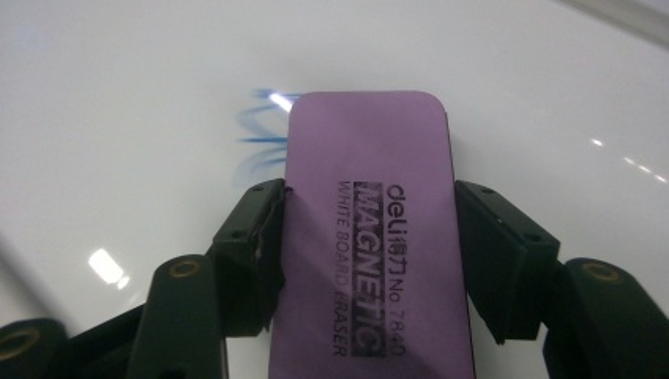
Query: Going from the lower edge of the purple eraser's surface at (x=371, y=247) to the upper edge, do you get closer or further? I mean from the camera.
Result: Further
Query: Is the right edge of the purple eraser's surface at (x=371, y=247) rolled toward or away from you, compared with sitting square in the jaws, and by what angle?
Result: Toward me by 4°
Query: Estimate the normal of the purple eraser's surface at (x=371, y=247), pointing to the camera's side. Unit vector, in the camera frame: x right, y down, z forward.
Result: [-0.06, -0.30, -0.95]
